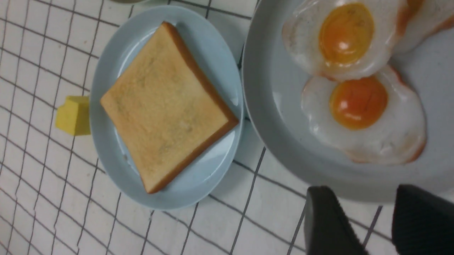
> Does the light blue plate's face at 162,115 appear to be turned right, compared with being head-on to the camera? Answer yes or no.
no
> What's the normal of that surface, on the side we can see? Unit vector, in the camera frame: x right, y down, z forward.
[-0.51, 0.01, -0.86]
